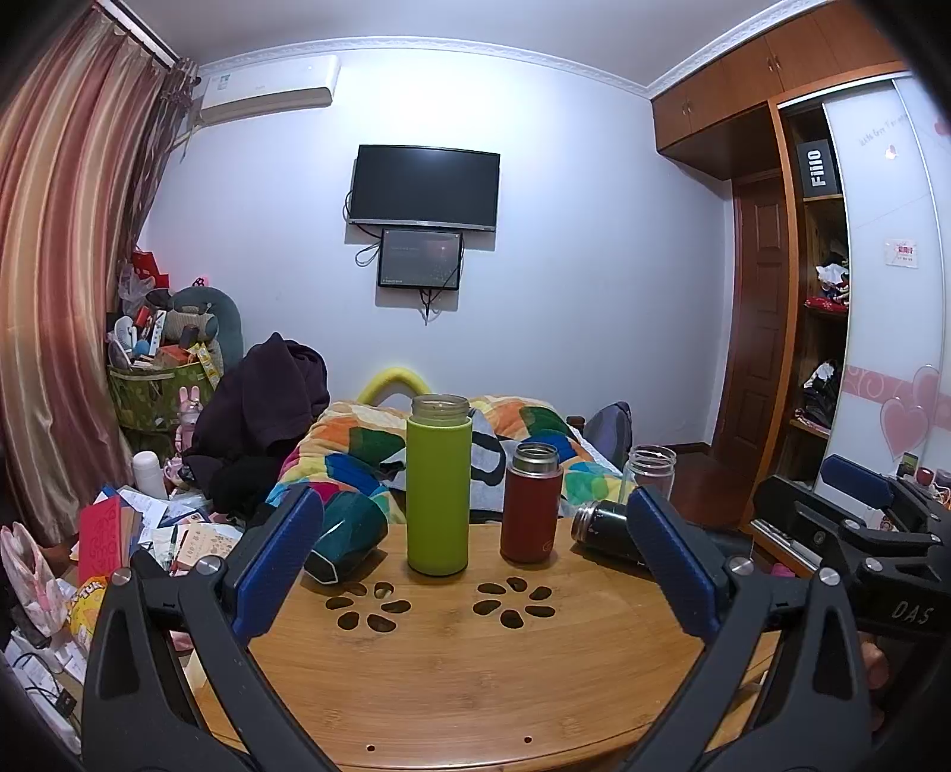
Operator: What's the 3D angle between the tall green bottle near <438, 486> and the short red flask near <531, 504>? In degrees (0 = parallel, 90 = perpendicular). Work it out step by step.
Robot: Ends: upper <442, 394>; lower <437, 577>
Axis, lower to upper (right, down, forward): [0.06, -0.99, -0.13]
Other ends: upper <538, 443>; lower <523, 566>
Other axis, lower to upper: [0.07, -0.99, -0.08]
Result: 3 deg.
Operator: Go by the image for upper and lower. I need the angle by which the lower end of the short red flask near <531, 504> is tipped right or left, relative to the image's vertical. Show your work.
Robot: Ends: lower <523, 566>; upper <538, 443>
Result: 7 deg left.
